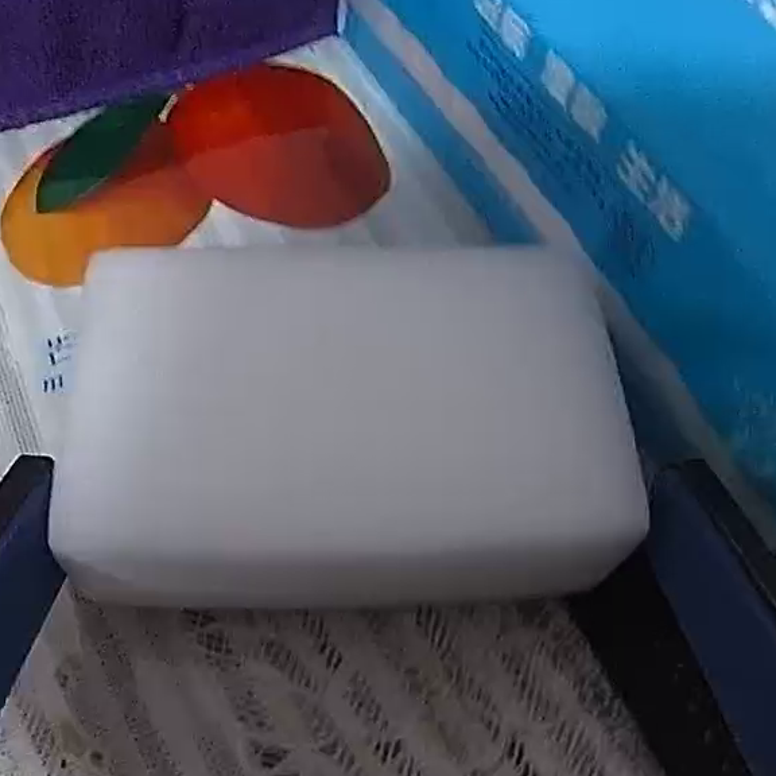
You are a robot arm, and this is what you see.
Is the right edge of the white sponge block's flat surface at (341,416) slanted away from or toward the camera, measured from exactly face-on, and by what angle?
3 degrees away from the camera
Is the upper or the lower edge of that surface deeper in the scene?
The upper edge
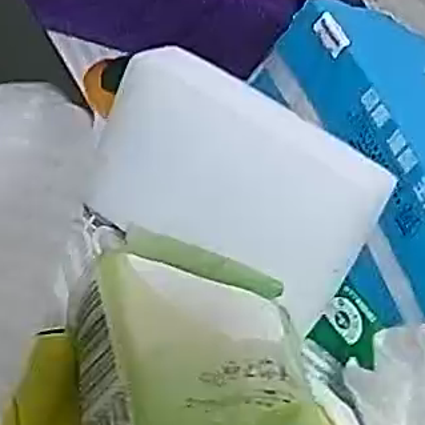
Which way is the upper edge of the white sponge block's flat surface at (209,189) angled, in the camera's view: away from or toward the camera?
Toward the camera
